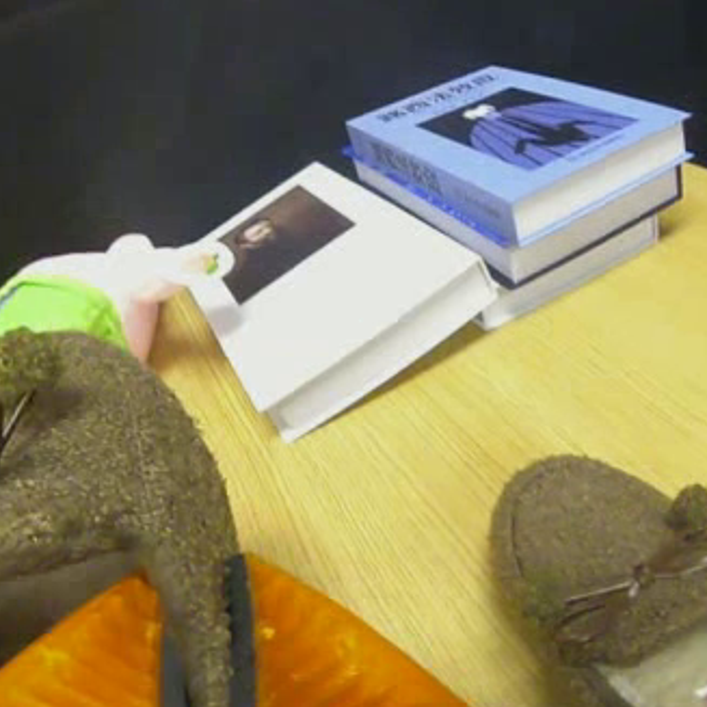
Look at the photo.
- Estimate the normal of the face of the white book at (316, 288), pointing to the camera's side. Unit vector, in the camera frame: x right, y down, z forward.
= [-0.44, -0.62, -0.65]
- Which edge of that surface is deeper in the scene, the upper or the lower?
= the upper edge
